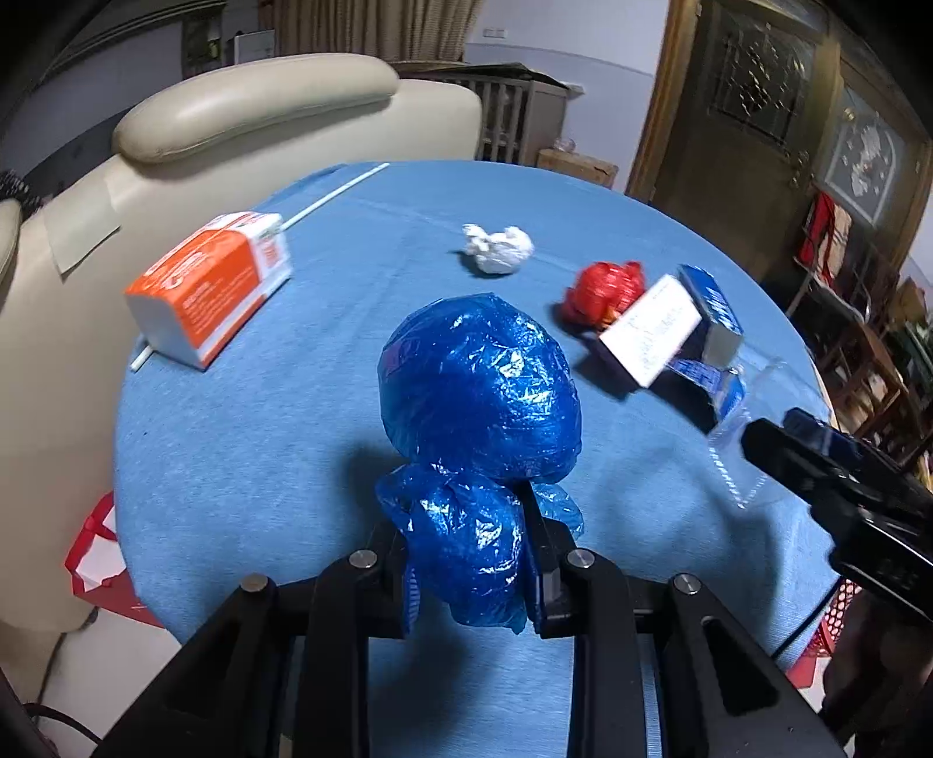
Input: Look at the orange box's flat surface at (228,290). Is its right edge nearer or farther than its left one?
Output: Farther.
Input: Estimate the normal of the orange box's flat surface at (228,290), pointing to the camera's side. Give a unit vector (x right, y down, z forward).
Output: (0.96, 0.23, -0.14)
